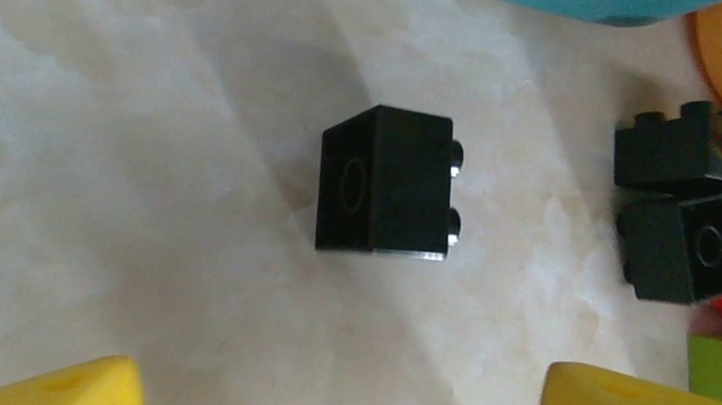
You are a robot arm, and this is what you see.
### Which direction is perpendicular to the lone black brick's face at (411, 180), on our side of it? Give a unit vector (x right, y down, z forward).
x=0.41, y=-0.06, z=-0.91

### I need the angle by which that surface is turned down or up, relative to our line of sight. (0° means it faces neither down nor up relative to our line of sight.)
6 degrees up

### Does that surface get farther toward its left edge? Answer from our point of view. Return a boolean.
False

